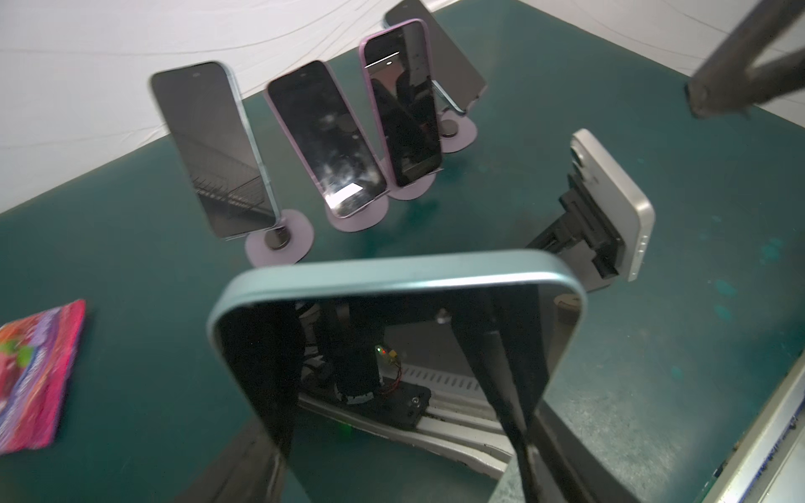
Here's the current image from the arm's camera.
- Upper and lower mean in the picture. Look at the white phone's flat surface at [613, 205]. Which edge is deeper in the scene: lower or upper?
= lower
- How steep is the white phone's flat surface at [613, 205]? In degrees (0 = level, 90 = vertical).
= 62°
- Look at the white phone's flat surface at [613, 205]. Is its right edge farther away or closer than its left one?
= closer
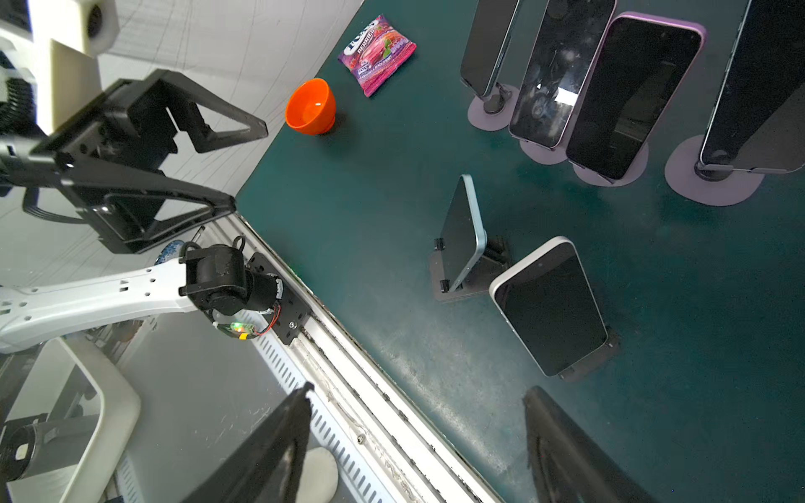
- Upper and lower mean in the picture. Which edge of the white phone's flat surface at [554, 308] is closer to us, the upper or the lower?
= upper
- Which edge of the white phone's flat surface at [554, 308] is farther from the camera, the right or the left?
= right
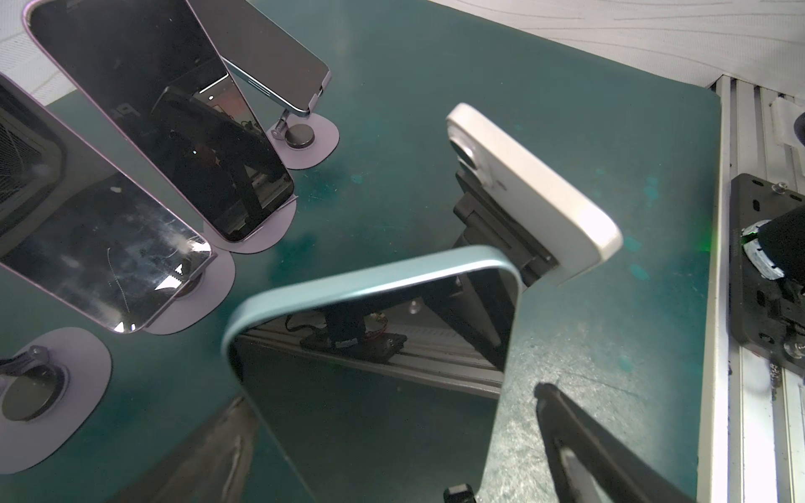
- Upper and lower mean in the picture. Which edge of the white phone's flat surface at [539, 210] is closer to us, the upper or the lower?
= upper
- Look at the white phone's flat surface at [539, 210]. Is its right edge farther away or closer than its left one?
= closer
